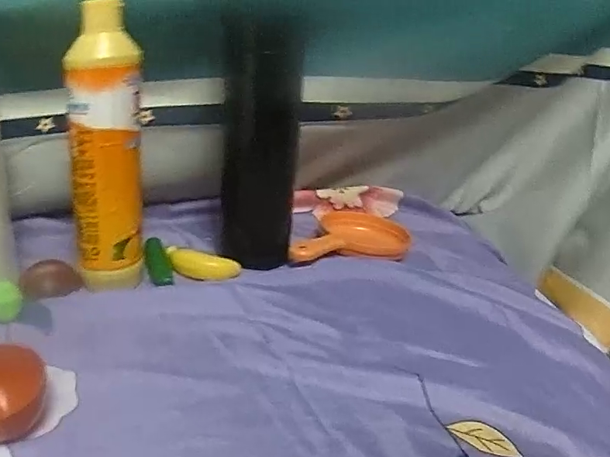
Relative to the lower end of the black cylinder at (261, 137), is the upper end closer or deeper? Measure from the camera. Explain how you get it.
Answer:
Ends: upper (266, 7); lower (254, 269)
Axis, lower to upper (right, down, forward): [0.10, -0.93, -0.35]
Result: closer
